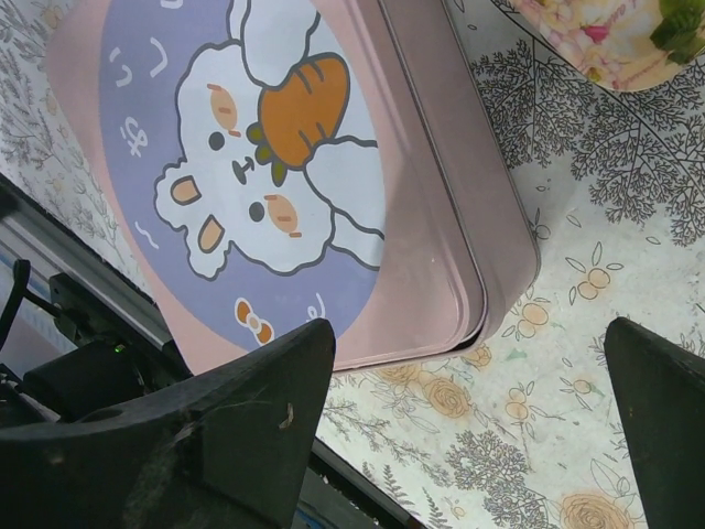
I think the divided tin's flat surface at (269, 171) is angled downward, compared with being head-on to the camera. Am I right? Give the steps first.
Normal (right, down, forward): (-0.63, 0.30, -0.71)
Result: yes
